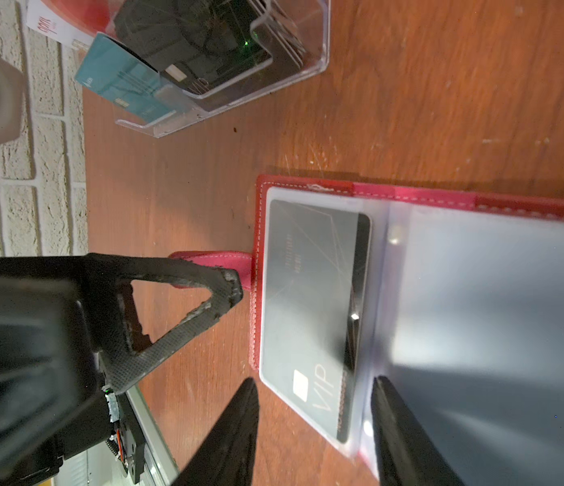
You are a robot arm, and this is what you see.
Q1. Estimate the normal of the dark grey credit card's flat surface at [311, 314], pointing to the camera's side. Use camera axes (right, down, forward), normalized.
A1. [-0.75, 0.09, -0.65]

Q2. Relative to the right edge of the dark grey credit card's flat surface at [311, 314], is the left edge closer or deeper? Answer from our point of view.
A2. deeper

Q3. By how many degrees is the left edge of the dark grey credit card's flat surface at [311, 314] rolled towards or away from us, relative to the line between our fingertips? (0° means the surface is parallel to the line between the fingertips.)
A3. away by 43 degrees

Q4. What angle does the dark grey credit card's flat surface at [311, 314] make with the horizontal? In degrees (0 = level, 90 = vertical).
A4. 0 degrees

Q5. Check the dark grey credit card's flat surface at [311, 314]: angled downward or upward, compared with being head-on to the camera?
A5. down

